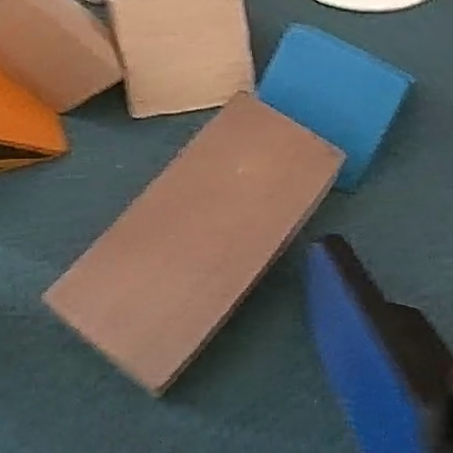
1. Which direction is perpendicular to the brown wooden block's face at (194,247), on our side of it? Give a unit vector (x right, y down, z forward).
(0.10, -0.38, -0.92)
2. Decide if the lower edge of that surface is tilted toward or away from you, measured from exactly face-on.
toward
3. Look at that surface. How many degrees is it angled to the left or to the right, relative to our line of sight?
right by 3 degrees
